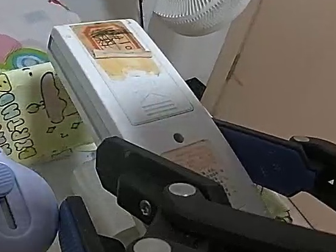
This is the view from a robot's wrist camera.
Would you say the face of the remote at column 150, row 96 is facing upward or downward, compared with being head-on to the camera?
Up
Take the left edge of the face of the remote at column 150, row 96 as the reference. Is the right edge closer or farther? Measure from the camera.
Farther
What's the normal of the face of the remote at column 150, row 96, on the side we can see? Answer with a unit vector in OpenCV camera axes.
x=0.40, y=-0.60, z=-0.70
